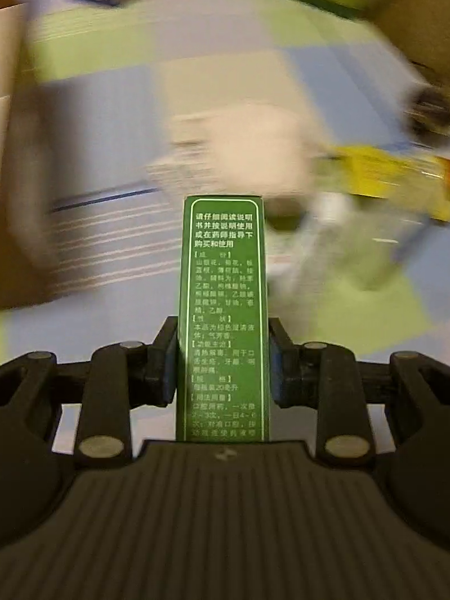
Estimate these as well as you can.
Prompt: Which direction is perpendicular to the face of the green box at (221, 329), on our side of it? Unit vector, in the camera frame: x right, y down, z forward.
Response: (0.01, -0.36, -0.93)

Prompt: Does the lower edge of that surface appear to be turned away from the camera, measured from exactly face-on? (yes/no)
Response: No.

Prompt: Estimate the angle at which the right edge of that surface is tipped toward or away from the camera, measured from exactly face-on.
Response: 0°.

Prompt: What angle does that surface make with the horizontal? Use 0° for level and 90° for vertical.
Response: 3°.

